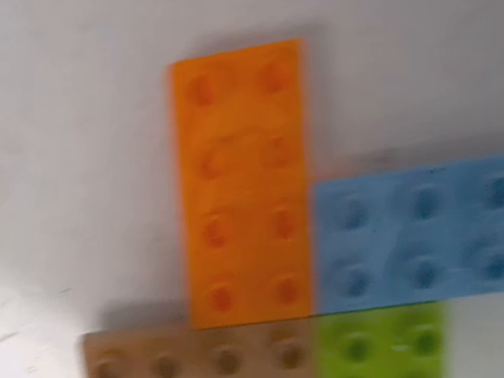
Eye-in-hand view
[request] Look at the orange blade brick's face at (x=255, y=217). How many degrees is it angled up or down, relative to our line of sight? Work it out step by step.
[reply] Normal (right, down, forward): (0.19, 0.02, -0.98)
Result: 4 degrees down
